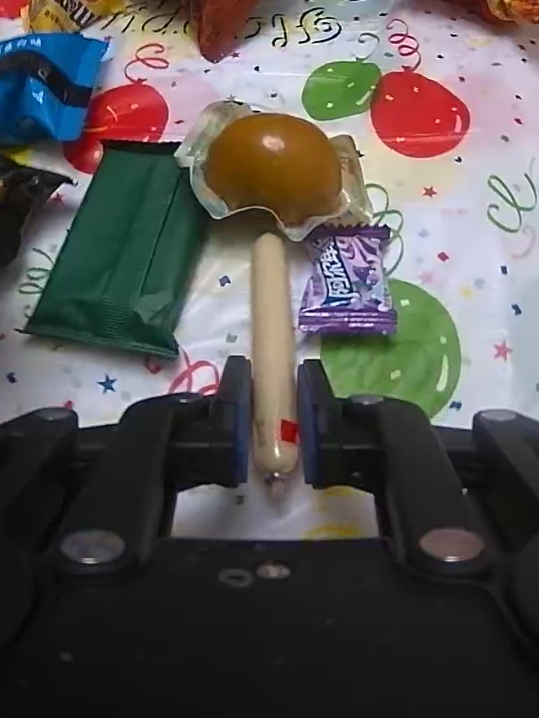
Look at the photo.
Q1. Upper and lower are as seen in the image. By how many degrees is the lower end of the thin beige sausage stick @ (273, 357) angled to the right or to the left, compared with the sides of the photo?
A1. to the right by 3°

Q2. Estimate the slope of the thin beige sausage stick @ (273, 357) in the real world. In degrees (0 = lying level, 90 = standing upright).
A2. 23°

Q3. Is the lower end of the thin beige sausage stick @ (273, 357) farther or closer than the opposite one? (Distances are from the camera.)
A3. closer

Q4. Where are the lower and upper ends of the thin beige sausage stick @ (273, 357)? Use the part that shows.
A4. (279, 483) and (267, 232)

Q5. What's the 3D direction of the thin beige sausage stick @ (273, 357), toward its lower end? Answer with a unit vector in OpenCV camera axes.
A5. (0.03, 0.68, -0.74)

